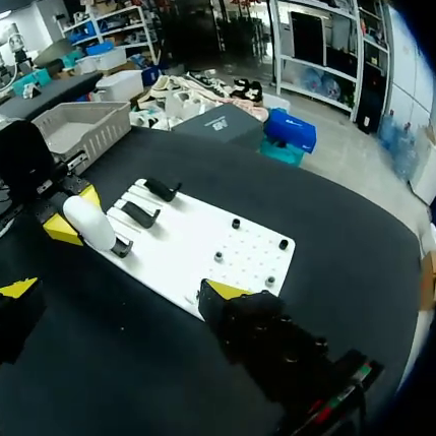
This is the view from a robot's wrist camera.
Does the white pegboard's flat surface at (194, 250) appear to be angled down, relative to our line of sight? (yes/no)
No.
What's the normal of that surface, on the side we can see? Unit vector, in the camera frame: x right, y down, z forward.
x=0.06, y=-0.60, z=-0.80
